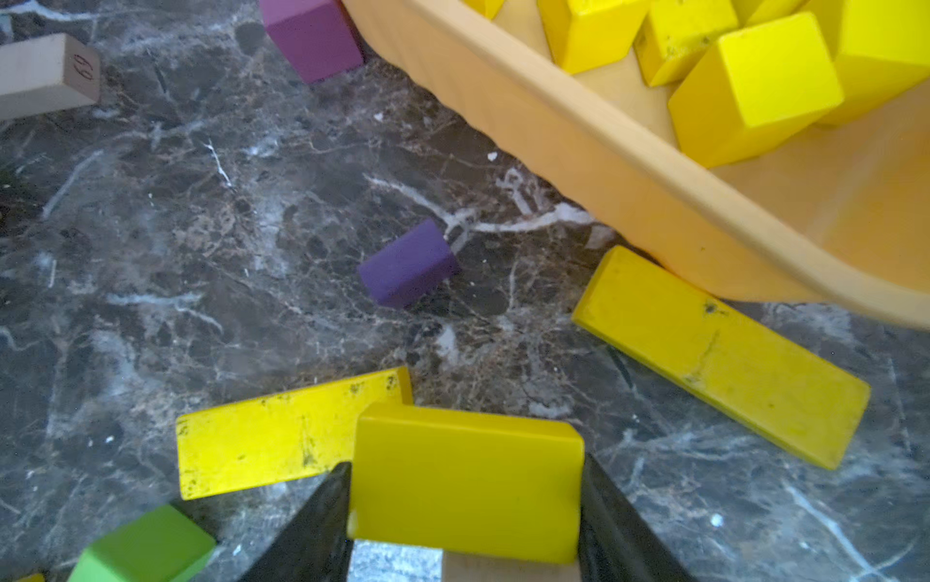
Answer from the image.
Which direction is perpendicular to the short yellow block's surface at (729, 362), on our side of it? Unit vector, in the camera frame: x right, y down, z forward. x=-0.07, y=-0.13, z=-0.99
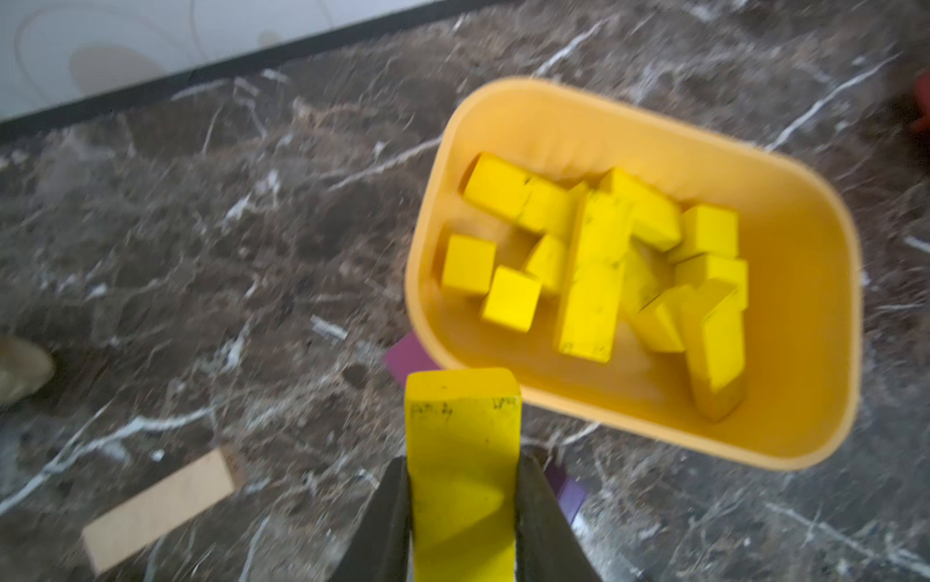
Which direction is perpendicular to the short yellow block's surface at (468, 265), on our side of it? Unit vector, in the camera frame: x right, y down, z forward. x=0.11, y=-0.14, z=-0.98
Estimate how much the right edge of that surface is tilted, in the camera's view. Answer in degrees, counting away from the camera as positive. 7
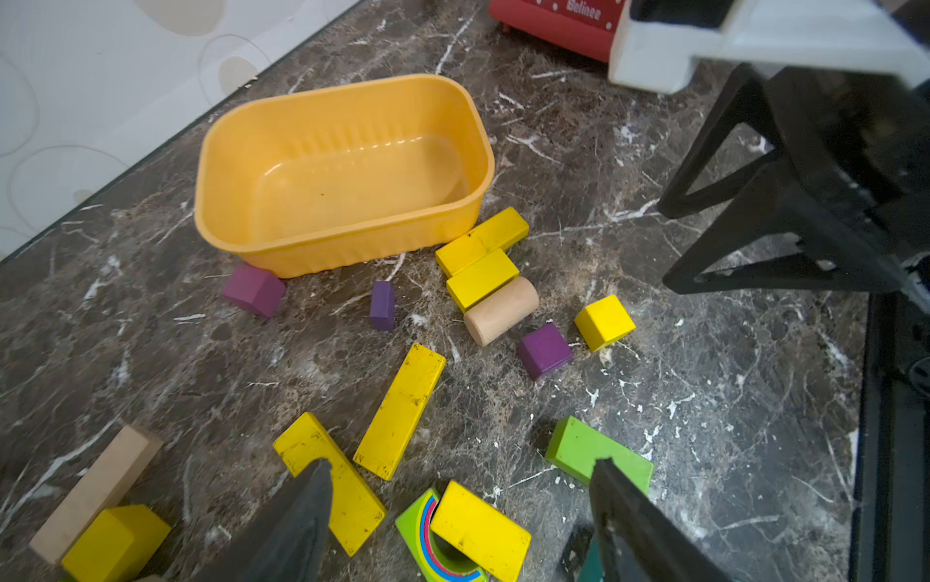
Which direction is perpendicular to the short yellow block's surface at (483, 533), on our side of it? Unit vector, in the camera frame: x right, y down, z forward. x=0.02, y=-0.41, z=-0.91
